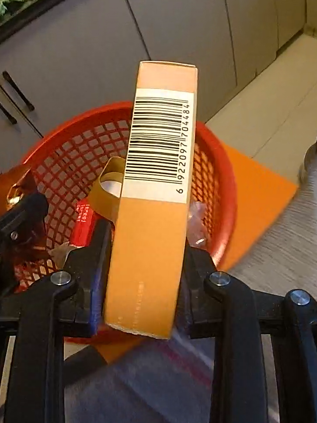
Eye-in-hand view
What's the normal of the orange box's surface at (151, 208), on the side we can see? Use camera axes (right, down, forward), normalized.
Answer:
(-0.04, -0.07, -1.00)
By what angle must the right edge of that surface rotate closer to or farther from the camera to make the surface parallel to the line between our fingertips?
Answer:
Turn it farther from the camera by 7 deg
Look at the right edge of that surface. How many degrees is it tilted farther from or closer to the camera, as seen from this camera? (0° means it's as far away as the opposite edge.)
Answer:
Closer to the camera by 4 deg
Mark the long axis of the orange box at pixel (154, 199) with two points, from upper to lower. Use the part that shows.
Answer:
(170, 62) and (133, 335)
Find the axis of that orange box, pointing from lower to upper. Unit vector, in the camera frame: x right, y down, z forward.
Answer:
(0.13, -0.99, 0.07)
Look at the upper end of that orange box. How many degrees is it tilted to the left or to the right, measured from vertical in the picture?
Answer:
To the right by 8 deg
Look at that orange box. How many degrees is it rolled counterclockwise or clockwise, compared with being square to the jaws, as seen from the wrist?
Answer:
Clockwise by 9 deg
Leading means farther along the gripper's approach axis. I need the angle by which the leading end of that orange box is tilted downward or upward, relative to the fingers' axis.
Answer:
Upward by 60 deg
